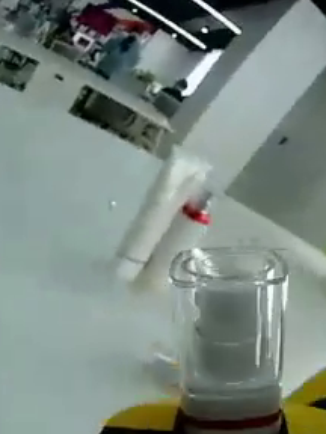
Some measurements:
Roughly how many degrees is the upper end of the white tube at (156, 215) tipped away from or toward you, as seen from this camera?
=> 19 deg toward
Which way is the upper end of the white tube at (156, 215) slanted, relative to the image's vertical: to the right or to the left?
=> right
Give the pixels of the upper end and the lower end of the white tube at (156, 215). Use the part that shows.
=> (194, 155) and (120, 277)
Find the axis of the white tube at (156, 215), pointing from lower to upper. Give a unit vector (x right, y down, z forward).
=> (0.50, -0.81, -0.31)
